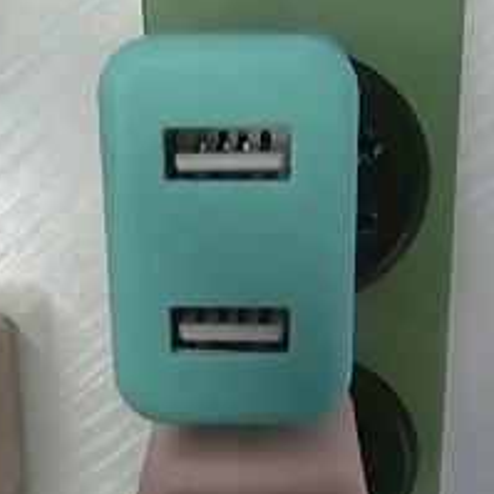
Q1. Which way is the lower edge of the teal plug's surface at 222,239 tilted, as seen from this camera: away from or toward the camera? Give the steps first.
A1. Normal (right, down, forward): x=-0.03, y=0.18, z=-0.98
Result: away

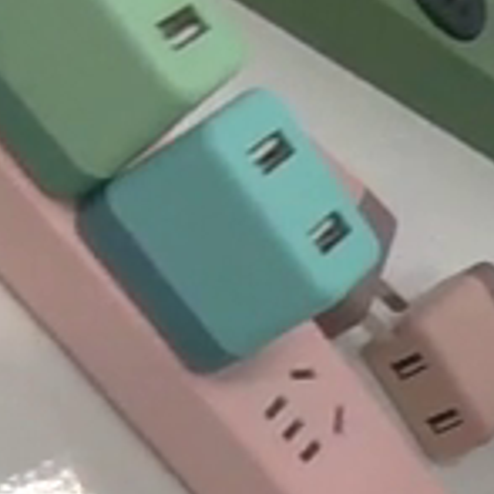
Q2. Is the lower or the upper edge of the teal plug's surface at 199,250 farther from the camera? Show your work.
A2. Normal (right, down, forward): x=-0.49, y=0.43, z=-0.76
Result: lower

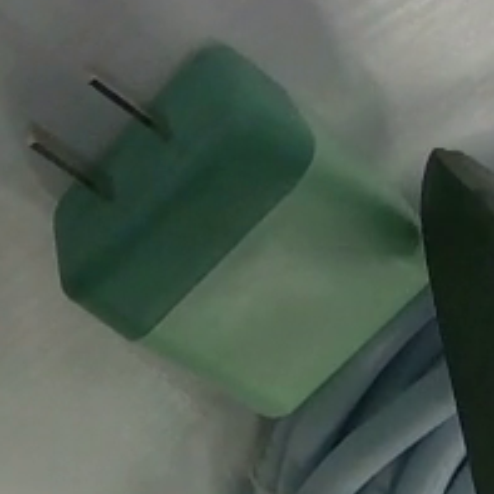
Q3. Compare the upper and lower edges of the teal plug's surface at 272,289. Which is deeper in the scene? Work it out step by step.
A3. Normal (right, down, forward): x=0.25, y=0.52, z=-0.82
Result: lower

